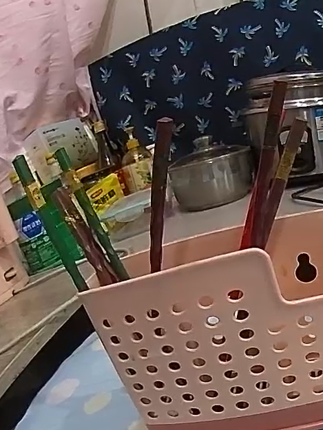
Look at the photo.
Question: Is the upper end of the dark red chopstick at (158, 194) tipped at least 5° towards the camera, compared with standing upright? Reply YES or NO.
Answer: YES

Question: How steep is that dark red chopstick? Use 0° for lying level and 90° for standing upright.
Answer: 67°

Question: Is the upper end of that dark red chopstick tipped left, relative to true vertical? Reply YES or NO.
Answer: NO

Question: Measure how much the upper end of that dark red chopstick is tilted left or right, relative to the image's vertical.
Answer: 3° right

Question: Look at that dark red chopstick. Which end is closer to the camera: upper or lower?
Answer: the upper end

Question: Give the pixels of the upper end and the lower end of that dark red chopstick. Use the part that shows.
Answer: (165, 117) and (156, 272)

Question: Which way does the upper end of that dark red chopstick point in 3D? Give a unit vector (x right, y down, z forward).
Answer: x=0.00, y=-0.91, z=-0.41

